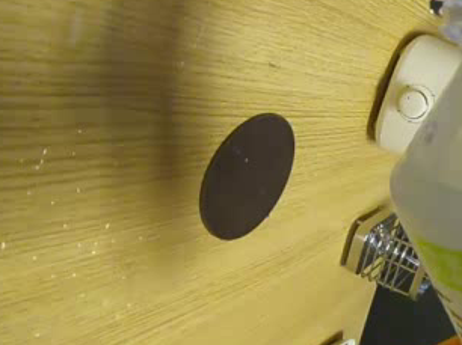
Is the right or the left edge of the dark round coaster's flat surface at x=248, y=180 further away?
The right edge.
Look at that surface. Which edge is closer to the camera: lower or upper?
The upper edge.
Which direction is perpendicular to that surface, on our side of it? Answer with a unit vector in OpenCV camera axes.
(0.71, 0.37, -0.59)
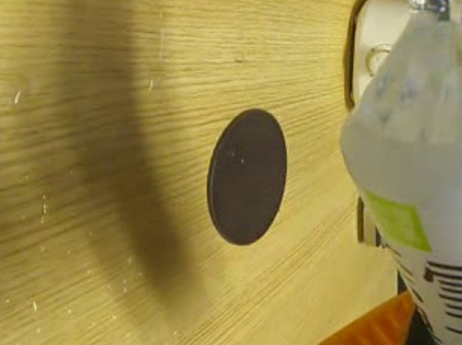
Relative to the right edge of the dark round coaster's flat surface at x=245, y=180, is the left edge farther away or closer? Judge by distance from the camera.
Closer.
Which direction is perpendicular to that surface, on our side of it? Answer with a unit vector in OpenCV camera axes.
(0.81, 0.13, -0.57)
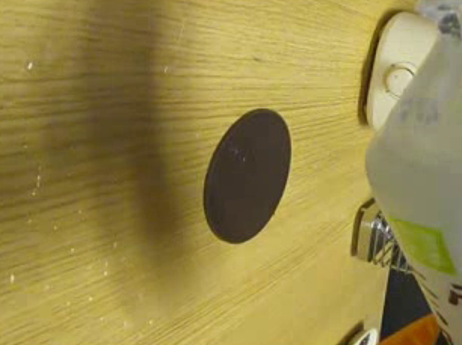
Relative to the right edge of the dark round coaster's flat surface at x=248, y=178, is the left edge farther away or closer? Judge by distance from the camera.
Closer.
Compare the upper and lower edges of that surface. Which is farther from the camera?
The lower edge.
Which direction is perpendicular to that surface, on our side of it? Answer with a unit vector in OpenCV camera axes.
(0.77, 0.24, -0.59)
